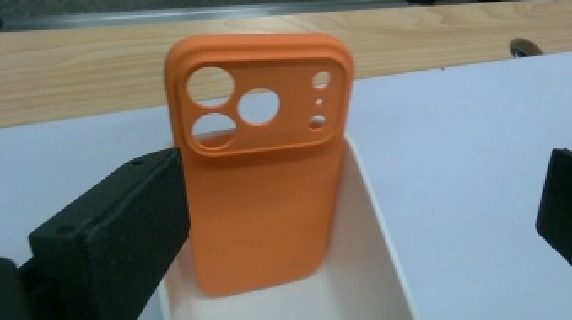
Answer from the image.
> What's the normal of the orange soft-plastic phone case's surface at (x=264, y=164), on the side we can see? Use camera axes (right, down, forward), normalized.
x=0.22, y=0.62, z=-0.75
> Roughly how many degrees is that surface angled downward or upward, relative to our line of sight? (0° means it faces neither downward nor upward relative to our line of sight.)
40° downward
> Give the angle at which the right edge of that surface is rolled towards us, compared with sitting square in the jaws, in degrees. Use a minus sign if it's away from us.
-17
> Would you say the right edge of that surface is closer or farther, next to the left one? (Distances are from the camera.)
Farther
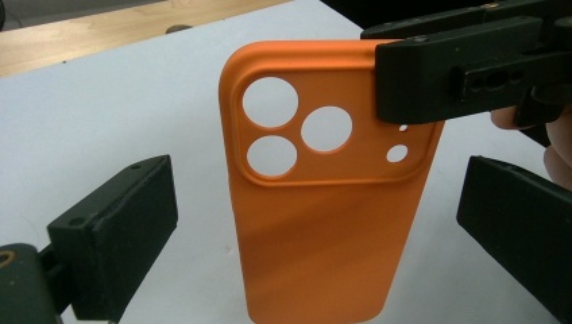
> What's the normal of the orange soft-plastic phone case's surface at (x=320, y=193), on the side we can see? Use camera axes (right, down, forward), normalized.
x=0.08, y=0.56, z=-0.83
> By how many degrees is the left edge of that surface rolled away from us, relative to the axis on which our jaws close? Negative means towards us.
-5
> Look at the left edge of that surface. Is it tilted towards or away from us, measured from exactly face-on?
Towards us
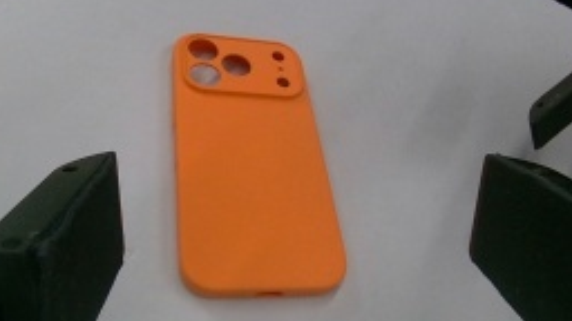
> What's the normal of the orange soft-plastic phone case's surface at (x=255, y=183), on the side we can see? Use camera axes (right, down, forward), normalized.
x=0.28, y=-0.55, z=-0.79
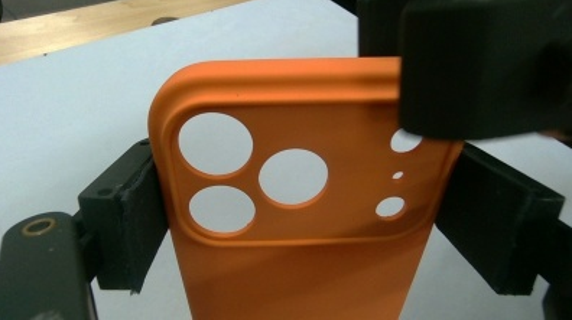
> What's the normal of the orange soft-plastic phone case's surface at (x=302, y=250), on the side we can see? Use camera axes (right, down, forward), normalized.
x=0.07, y=0.51, z=-0.86
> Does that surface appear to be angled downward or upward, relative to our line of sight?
Downward
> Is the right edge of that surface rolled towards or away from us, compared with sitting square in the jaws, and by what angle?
1° away from us
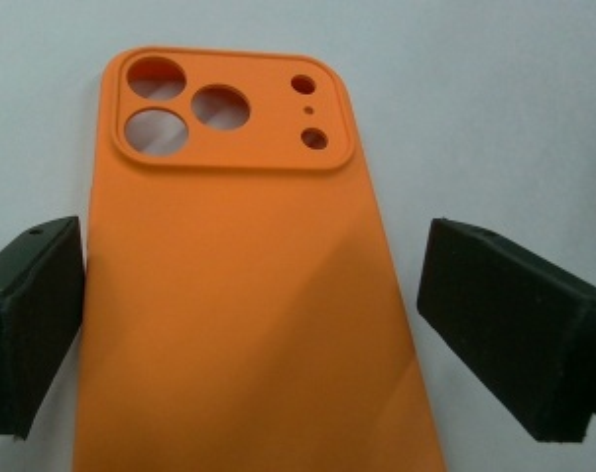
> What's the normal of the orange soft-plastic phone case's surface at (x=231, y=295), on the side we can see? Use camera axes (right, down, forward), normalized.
x=0.29, y=-0.39, z=-0.87
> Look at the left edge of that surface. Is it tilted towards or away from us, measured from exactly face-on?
Towards us
